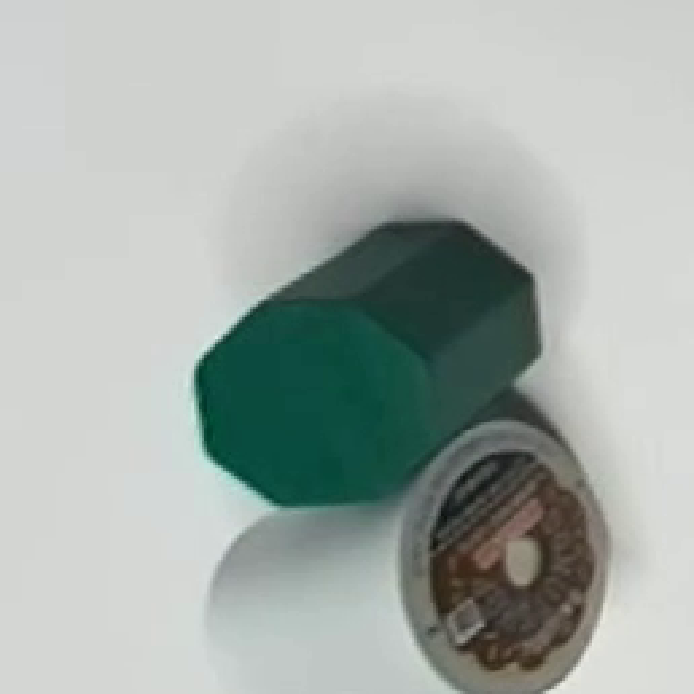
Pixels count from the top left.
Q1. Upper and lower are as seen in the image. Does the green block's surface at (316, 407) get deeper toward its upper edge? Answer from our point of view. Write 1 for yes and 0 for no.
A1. 0

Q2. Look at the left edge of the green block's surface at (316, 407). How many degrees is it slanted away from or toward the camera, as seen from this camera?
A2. 26 degrees away

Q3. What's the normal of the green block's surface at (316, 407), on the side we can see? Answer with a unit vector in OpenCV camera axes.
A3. (-0.41, 0.25, -0.88)

